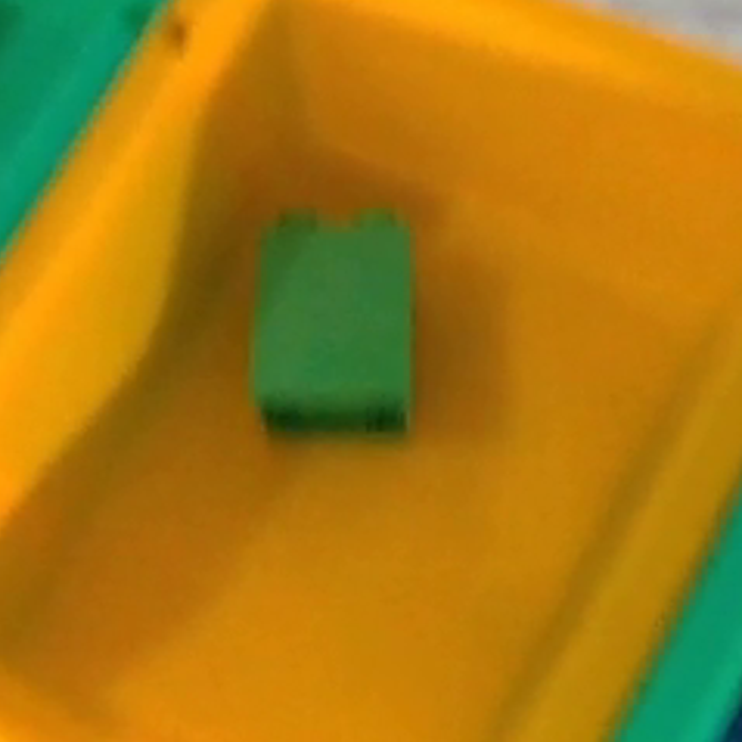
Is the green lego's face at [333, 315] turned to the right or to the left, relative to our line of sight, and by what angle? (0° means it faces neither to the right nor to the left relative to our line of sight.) left by 6°
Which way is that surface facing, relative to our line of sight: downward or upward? up
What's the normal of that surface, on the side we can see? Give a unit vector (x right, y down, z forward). x=-0.07, y=-0.31, z=-0.95
